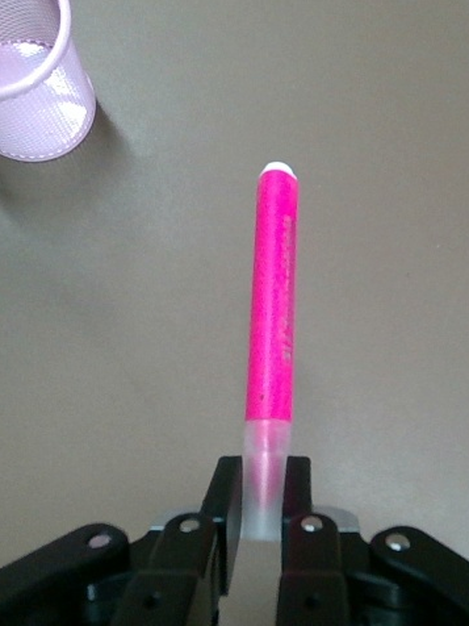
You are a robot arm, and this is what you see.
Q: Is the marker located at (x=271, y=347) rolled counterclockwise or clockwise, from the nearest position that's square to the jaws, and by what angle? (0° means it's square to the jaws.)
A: Clockwise by 3°.
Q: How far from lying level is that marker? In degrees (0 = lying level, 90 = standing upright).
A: 8°.
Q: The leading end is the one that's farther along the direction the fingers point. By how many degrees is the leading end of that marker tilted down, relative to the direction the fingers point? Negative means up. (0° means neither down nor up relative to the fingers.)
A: -74
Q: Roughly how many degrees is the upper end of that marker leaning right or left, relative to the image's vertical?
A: Right by 2°.
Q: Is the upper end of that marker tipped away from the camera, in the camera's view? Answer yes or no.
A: Yes.
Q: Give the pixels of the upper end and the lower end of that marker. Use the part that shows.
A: (x=279, y=162) and (x=264, y=540)
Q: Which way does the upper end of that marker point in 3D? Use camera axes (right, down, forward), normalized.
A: x=0.05, y=-0.98, z=0.20
